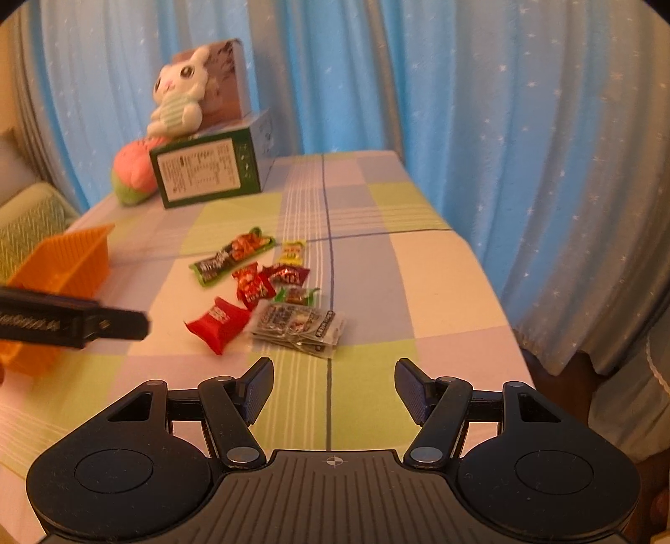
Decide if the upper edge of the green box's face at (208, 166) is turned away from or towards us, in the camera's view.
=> Towards us
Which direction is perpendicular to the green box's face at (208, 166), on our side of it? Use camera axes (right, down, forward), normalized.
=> (0.06, 0.56, -0.82)
